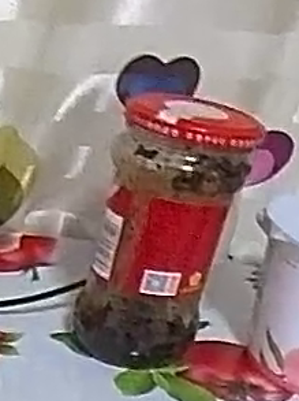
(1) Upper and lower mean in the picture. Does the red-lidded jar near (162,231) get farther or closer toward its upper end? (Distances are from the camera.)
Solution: closer
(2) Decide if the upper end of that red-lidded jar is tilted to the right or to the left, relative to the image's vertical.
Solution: to the right
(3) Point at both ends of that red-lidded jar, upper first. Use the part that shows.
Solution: (204,98) and (125,367)
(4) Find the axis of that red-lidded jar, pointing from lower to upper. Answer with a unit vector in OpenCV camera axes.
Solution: [0.22, -0.92, -0.32]
